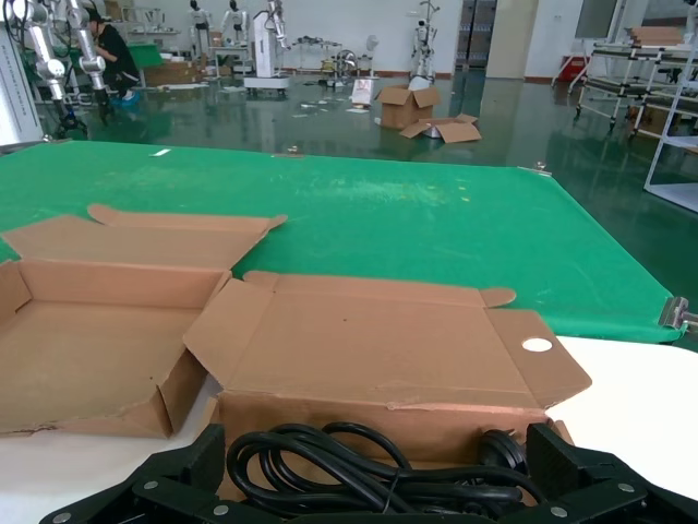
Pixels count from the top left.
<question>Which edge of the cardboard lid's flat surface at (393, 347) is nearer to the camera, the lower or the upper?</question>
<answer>The lower edge.</answer>
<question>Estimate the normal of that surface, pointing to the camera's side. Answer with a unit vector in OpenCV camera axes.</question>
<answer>(0.03, -0.92, -0.38)</answer>
